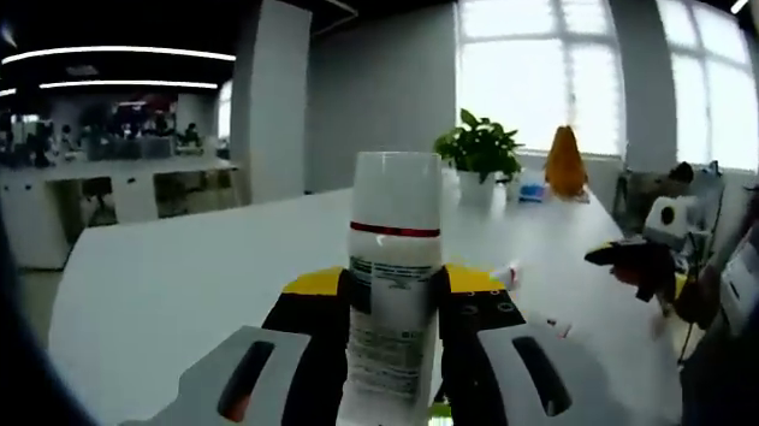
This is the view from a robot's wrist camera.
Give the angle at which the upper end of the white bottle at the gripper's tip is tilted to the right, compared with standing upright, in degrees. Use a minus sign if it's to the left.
0

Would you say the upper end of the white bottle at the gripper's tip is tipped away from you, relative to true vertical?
Yes

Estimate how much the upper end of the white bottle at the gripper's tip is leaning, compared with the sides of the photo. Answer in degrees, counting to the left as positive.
-3

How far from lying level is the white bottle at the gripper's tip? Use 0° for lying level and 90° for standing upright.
76 degrees

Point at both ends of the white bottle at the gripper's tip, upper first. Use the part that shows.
(398, 152) and (387, 397)

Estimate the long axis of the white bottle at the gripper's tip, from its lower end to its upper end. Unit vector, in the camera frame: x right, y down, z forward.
[0.04, -1.00, -0.05]

